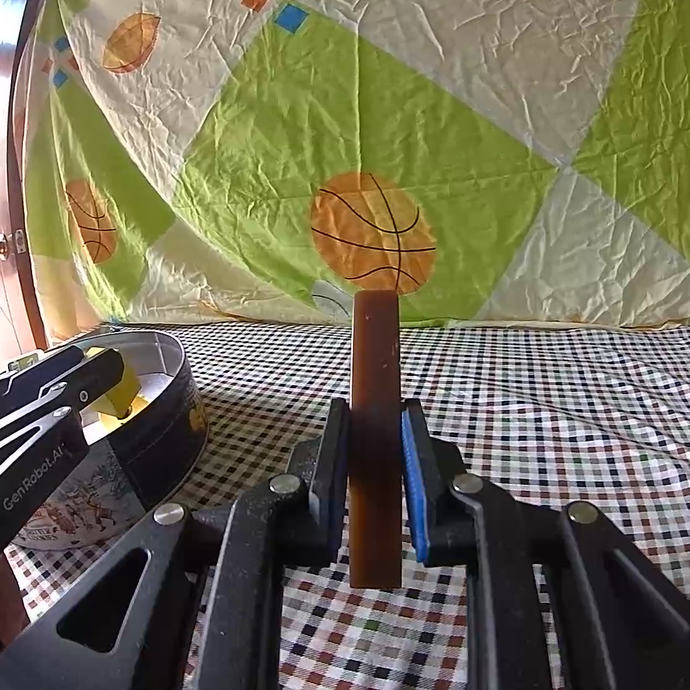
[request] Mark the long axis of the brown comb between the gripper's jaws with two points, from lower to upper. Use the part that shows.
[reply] (x=373, y=589) and (x=376, y=290)
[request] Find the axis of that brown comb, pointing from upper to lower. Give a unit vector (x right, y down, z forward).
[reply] (-0.04, 0.94, -0.35)
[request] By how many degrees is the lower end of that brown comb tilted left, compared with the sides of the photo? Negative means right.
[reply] 1
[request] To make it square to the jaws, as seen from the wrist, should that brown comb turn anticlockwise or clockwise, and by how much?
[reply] turn it 1 degree anticlockwise
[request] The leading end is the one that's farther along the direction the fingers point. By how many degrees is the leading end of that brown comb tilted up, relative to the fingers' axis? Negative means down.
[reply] 50
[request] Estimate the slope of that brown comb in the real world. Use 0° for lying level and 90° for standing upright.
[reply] 46 degrees
